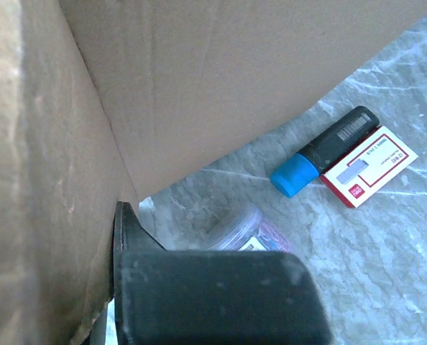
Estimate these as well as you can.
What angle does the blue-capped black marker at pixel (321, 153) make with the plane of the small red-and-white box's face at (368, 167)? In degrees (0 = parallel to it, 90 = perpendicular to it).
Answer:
2°
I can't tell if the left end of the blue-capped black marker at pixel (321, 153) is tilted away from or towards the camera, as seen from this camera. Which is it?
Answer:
Towards
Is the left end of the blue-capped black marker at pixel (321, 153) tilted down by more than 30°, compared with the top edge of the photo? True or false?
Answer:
True
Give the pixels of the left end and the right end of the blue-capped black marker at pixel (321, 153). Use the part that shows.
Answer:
(278, 189) and (371, 112)
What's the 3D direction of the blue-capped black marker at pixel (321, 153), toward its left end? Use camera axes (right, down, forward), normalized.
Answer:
x=-0.75, y=0.63, z=-0.19
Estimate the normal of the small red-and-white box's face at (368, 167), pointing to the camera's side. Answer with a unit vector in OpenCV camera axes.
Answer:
x=0.11, y=-0.12, z=-0.99
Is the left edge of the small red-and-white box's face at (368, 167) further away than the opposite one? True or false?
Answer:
False
